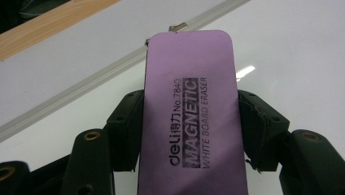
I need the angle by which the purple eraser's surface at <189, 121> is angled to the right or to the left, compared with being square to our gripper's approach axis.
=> to the left by 6 degrees
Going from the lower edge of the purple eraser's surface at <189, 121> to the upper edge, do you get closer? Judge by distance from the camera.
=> no
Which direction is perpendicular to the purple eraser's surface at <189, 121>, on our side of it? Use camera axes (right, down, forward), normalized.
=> (-0.08, -0.33, -0.94)
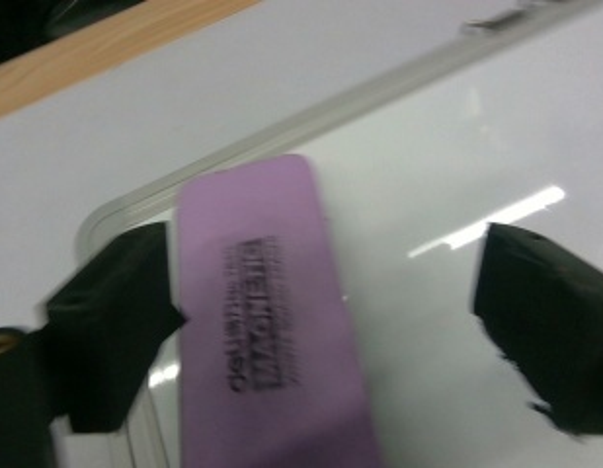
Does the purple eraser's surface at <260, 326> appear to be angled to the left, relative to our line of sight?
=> yes
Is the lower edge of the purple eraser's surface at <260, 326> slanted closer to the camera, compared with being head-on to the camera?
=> yes
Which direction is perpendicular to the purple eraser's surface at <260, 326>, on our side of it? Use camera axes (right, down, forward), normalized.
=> (-0.12, -0.50, -0.86)
